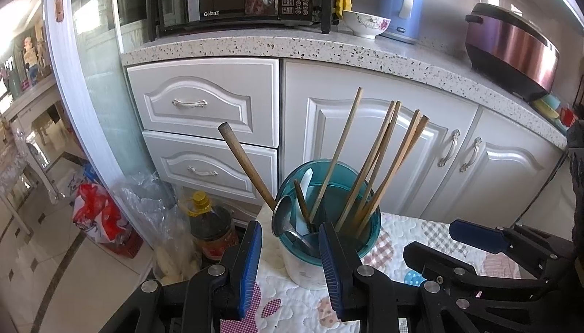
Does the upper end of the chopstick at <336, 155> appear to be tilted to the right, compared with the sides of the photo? Yes.
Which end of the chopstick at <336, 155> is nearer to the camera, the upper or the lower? The upper end.
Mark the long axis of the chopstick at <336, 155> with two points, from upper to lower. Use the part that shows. <361, 87> and <309, 222>
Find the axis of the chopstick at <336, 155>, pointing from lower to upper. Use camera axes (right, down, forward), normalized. (0.28, -0.87, -0.40)
